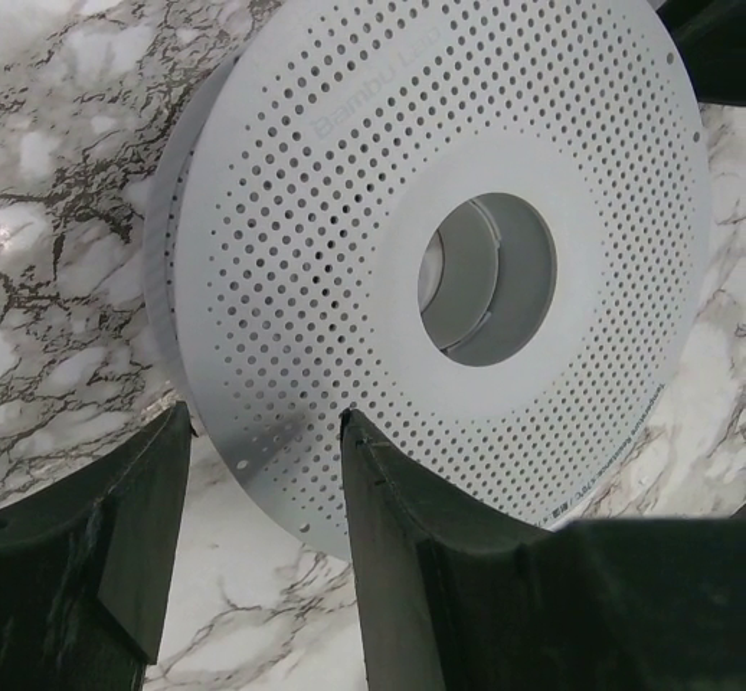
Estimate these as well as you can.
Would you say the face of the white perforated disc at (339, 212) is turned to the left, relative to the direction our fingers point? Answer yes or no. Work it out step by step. Normal (right, down, forward): x=0.49, y=0.21, z=-0.85
Fingers: x=-0.10, y=-0.76, z=0.64
Result: No
